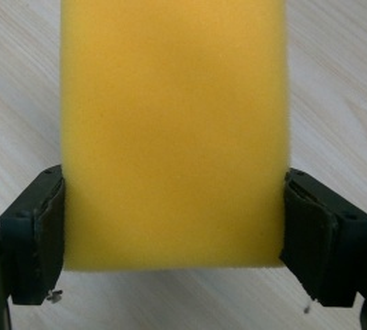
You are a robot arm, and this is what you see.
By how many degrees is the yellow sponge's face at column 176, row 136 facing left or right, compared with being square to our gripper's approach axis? 2 degrees left.
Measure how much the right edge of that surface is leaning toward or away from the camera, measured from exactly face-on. 5 degrees away from the camera.
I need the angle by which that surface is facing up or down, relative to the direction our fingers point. 16 degrees up.
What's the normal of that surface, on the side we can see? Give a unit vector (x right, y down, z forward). [0.11, 0.03, -0.99]
